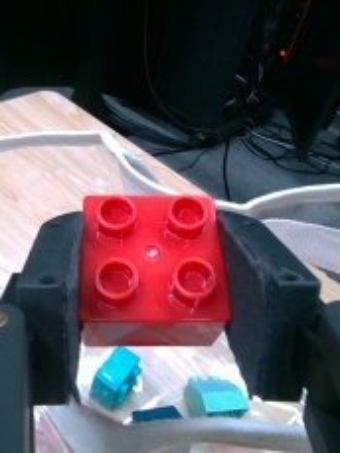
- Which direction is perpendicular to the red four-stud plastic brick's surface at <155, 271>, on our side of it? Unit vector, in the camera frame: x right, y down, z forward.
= (0.11, -0.53, -0.84)
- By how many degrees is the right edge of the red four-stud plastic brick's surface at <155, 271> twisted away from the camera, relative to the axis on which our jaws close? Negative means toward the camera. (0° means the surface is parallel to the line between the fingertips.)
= 0
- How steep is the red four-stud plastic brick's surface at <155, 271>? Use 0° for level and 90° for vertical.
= 16 degrees
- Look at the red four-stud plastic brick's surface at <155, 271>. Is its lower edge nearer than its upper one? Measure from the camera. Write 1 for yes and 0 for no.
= 1
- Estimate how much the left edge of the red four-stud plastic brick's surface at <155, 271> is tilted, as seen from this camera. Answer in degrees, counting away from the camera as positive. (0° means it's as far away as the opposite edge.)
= -5
